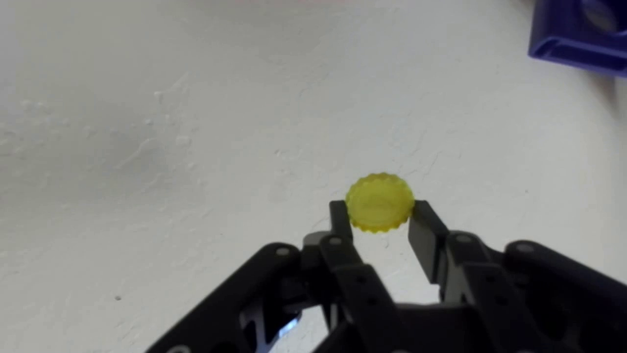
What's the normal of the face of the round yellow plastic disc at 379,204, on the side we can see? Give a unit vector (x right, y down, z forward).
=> [-0.05, 0.07, -1.00]
